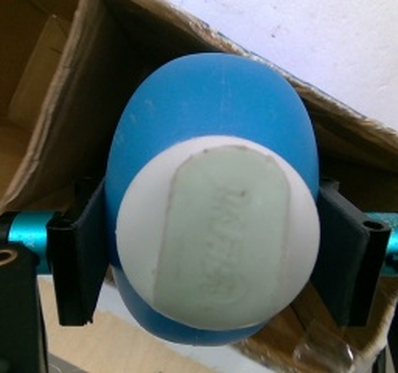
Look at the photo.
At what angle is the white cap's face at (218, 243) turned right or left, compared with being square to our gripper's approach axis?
Left by 1 degree.
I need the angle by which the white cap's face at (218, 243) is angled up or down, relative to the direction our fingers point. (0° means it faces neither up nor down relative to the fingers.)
Up by 10 degrees.
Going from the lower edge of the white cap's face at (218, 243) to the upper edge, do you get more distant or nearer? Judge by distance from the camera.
Nearer.
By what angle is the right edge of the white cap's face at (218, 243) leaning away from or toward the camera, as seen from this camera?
Away from the camera by 7 degrees.
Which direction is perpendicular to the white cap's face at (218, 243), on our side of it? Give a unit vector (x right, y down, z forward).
x=0.06, y=0.13, z=-0.99
